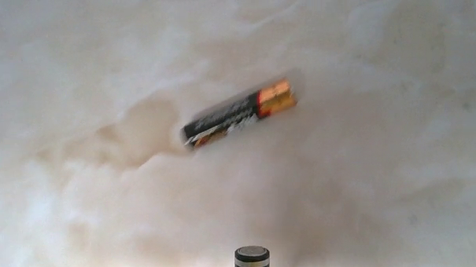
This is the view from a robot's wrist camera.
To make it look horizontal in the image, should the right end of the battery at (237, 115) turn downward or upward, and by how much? Turn it 26 degrees downward.
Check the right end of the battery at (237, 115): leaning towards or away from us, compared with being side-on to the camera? Towards us.
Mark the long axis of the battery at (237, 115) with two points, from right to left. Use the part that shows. (292, 89) and (183, 141)
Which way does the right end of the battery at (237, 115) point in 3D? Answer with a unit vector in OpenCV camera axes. x=0.88, y=-0.40, z=-0.26
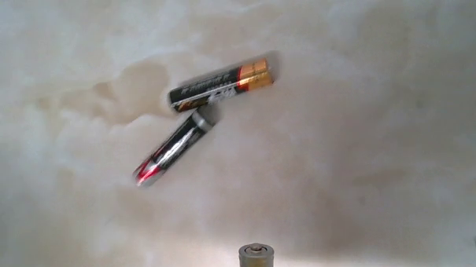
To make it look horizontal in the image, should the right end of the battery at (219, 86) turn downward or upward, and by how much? Turn it 18 degrees downward.
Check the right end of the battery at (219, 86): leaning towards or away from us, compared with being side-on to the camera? Towards us.
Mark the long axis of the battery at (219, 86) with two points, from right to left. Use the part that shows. (270, 69) and (169, 102)
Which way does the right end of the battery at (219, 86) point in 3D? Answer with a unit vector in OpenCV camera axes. x=0.92, y=-0.25, z=-0.29
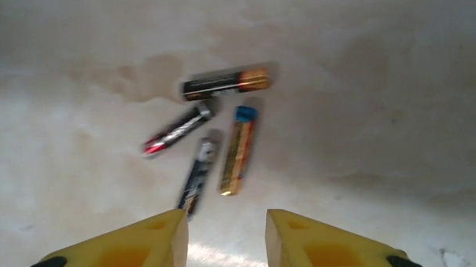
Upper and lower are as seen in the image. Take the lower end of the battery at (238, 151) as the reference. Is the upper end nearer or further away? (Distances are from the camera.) Nearer.
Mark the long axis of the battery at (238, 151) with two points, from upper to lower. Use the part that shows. (248, 107) and (228, 196)
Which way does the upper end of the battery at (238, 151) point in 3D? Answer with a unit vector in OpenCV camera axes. x=0.22, y=-0.96, z=-0.18
